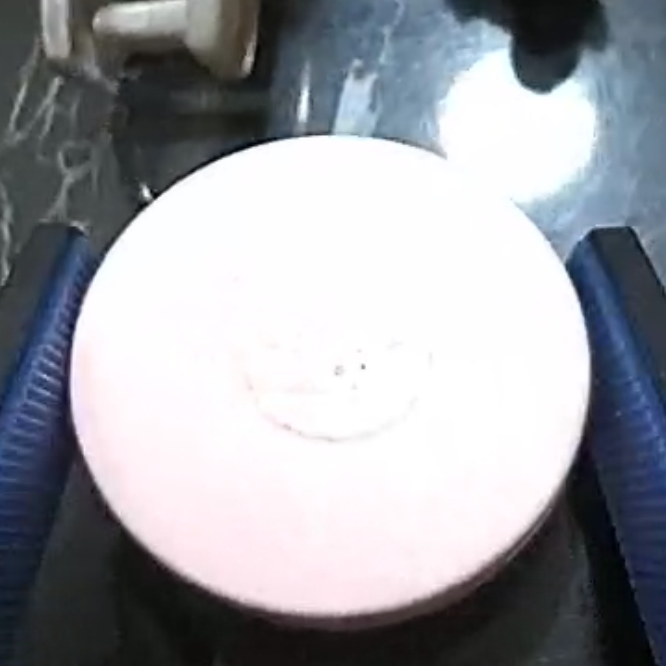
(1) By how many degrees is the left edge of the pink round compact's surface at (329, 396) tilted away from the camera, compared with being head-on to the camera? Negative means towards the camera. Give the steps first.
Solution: Normal (right, down, forward): [-0.01, -0.31, -0.95]
Result: 1
